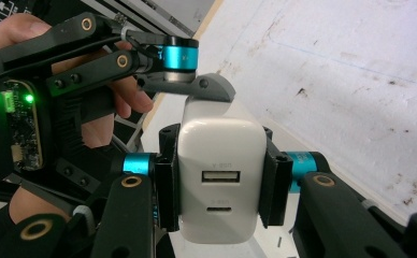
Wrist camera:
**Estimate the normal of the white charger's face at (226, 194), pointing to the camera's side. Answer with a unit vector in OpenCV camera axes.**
x=0.07, y=0.29, z=-0.95

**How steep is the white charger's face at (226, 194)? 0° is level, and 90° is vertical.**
66 deg

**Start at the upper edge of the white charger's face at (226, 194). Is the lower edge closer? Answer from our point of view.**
no

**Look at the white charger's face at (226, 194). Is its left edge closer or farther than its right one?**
closer

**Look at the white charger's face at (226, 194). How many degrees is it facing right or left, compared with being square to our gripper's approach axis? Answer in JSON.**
{"direction": "left", "degrees": 1}

